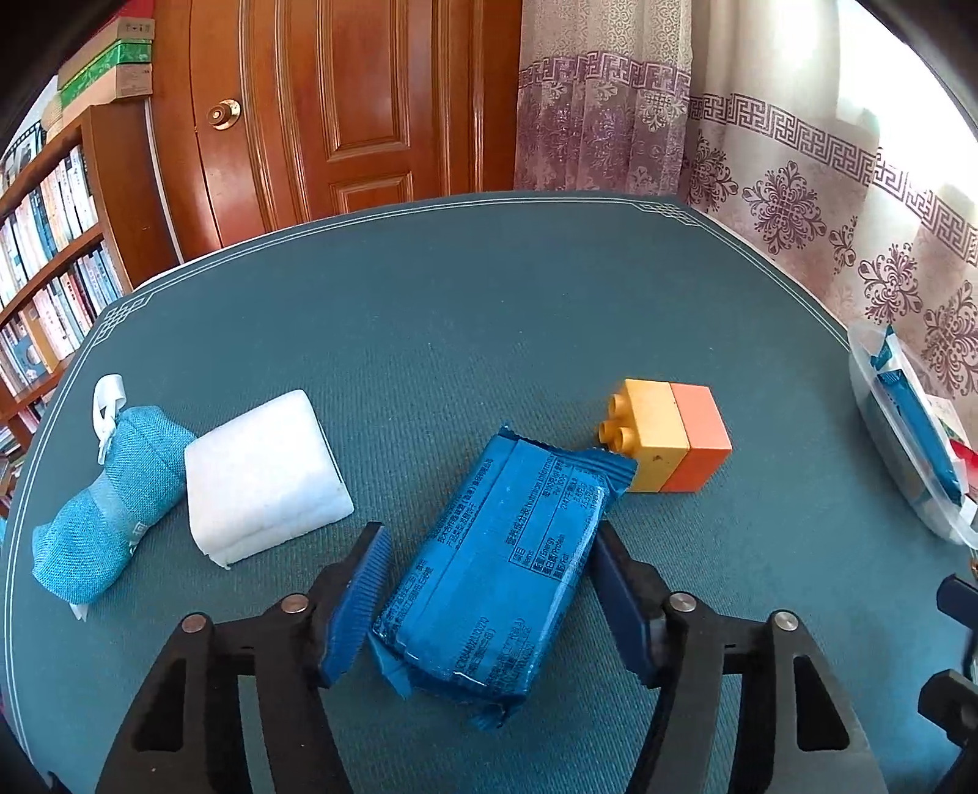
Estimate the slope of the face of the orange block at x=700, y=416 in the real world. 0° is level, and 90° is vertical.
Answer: 2 degrees
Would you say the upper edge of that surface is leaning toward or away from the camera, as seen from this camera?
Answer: away
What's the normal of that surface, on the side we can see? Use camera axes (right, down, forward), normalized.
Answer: [0.01, -0.66, -0.76]
